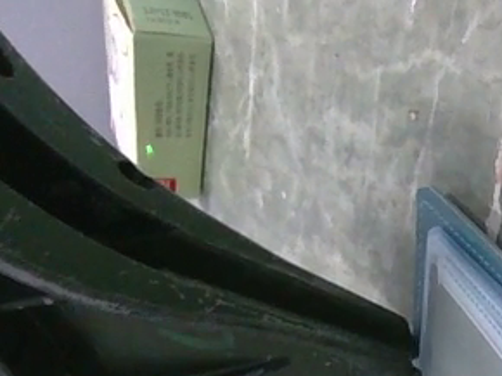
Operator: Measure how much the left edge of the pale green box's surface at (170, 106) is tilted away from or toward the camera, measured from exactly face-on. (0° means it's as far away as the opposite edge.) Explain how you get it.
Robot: Normal (right, down, forward): [0.21, 0.77, -0.61]
Result: 13° toward
